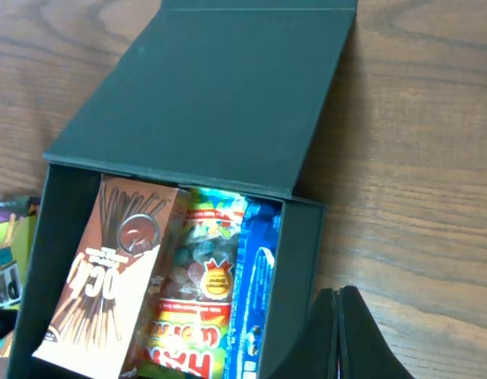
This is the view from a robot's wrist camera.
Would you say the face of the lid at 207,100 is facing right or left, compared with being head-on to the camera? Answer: Left
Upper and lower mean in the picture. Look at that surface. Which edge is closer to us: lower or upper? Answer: Lower
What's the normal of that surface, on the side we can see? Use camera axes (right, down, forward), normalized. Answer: [-0.36, -0.51, -0.78]
